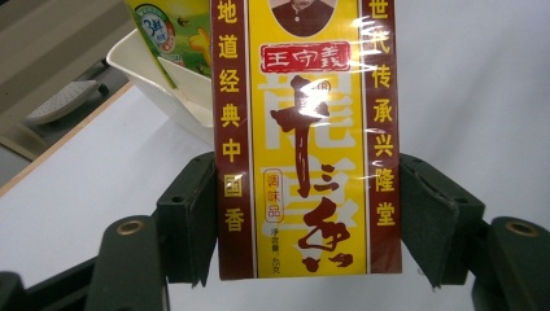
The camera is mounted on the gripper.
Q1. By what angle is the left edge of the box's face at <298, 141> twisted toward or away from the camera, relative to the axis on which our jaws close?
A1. 0°

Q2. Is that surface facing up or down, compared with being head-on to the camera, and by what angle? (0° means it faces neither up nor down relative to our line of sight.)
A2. down by 1°

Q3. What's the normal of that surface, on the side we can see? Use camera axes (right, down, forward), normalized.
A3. x=0.01, y=0.06, z=-1.00

